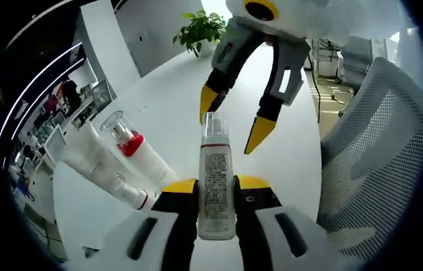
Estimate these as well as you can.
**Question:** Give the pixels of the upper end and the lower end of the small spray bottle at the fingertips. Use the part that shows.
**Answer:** [214, 112] and [217, 240]

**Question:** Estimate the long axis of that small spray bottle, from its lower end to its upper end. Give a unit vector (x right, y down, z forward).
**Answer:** x=-0.01, y=-0.89, z=0.46

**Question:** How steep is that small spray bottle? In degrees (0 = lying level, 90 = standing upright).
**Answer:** 16 degrees

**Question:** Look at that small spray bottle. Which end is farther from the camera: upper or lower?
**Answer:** the upper end

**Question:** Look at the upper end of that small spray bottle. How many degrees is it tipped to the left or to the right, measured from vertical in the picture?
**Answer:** to the left by 1 degree

